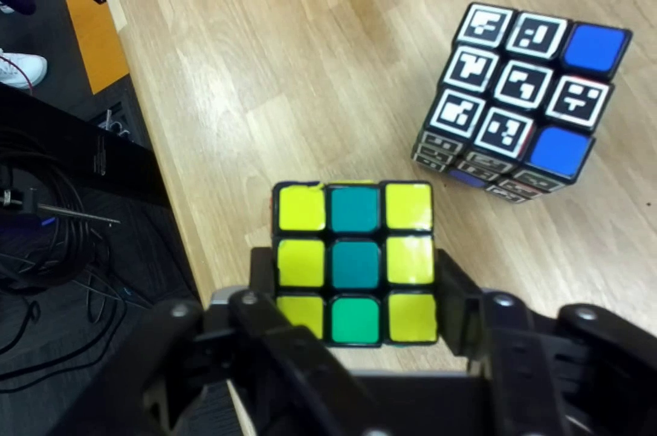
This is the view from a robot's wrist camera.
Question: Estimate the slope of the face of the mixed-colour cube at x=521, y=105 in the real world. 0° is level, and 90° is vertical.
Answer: 3°.

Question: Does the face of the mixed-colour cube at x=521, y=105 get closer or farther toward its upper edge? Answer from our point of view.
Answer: Farther.

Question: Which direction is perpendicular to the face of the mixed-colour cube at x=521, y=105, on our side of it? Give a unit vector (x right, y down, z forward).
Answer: (-0.17, -0.08, -0.98)

